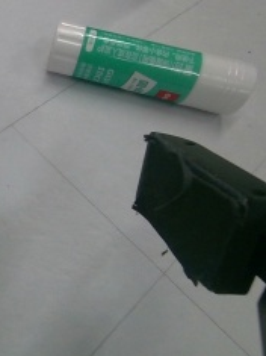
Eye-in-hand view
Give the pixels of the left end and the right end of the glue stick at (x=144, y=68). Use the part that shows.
(x=53, y=44) and (x=250, y=95)
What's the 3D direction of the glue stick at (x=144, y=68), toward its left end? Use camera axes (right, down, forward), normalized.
[-0.92, -0.29, -0.27]
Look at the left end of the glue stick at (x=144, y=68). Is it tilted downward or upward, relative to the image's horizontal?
up
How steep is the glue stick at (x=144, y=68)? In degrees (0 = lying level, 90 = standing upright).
0 degrees
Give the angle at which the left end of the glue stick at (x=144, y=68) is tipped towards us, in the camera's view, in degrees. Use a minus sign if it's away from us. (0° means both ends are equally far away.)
13
